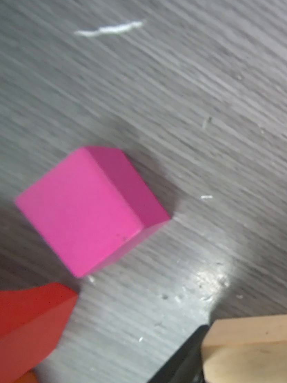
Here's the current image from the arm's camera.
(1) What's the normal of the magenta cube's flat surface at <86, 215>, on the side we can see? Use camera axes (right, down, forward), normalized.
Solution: x=-0.60, y=0.10, z=-0.79
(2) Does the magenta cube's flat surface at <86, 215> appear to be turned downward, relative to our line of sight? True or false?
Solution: True
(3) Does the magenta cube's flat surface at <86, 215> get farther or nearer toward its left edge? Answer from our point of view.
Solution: Farther
